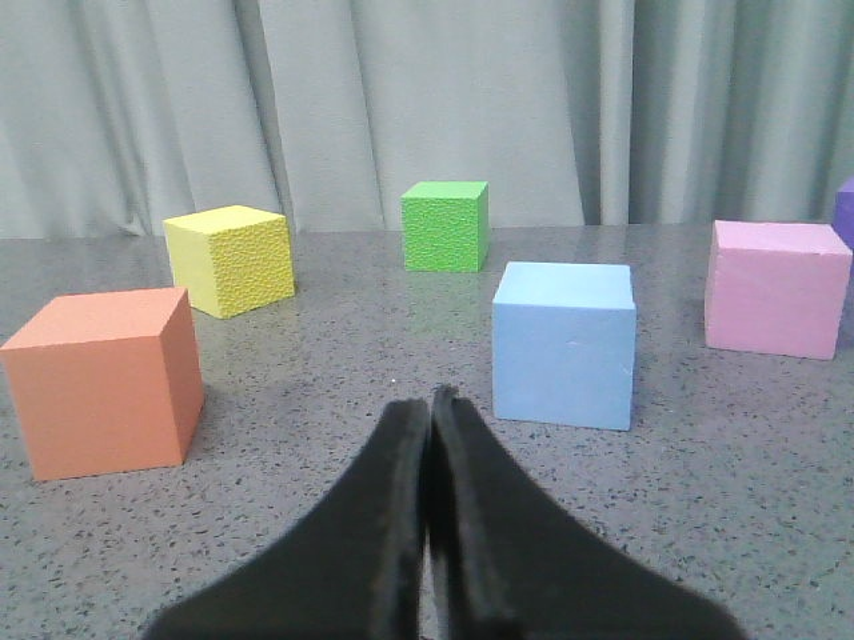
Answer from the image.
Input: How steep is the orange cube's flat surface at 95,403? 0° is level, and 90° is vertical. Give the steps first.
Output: Normal (right, down, forward): (0.19, 0.38, -0.90)
Up: (-0.04, -0.92, -0.39)
Result: 89°
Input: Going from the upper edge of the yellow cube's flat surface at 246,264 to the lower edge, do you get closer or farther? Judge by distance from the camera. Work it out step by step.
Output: Normal (right, down, forward): (0.72, 0.25, -0.65)
Result: farther
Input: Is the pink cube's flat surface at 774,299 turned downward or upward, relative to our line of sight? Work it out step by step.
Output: Normal (right, down, forward): (-0.36, 0.36, -0.86)
Result: downward
